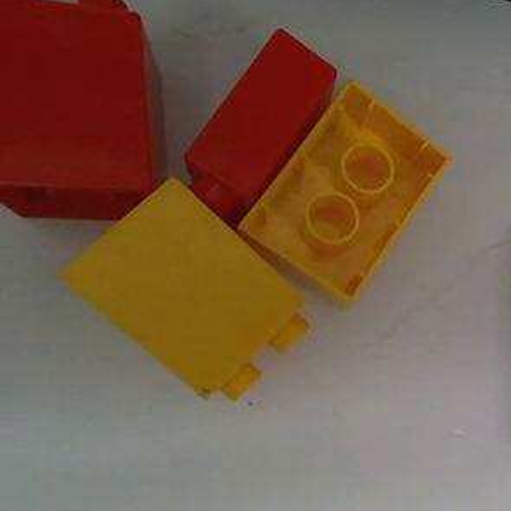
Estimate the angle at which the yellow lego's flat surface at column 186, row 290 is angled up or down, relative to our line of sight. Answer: 6° up
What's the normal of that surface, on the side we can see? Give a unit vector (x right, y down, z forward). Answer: x=0.00, y=-0.15, z=-0.99
